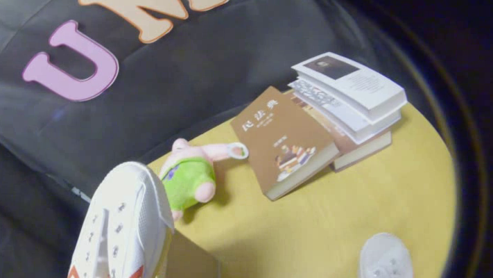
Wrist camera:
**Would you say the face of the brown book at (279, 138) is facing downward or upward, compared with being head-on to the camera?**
Up

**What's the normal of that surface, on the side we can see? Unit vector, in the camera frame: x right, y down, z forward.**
[-0.62, -0.55, -0.56]

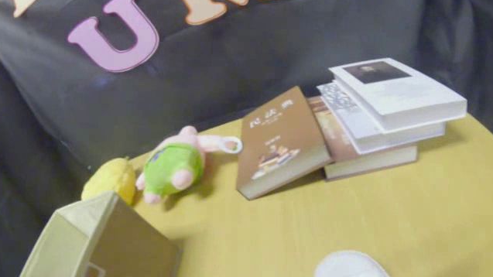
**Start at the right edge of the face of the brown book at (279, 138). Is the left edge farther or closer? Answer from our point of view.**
Farther

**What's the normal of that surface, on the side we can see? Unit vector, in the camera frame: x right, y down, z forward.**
[-0.62, -0.67, -0.41]

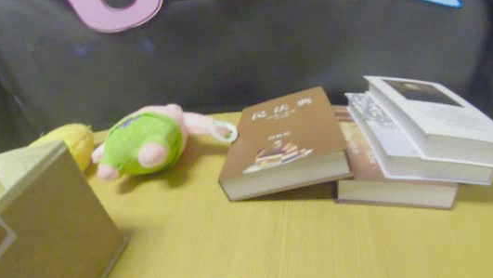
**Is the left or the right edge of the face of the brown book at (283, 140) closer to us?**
Right

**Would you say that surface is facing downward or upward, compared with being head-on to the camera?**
Up

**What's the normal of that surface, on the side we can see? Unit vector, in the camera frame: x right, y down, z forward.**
[-0.41, -0.83, -0.38]

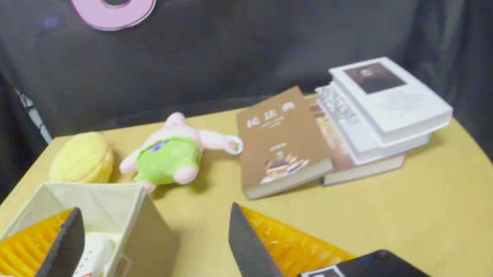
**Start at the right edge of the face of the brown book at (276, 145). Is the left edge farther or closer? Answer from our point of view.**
Farther

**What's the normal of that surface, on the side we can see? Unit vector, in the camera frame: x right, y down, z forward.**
[-0.41, -0.69, -0.59]

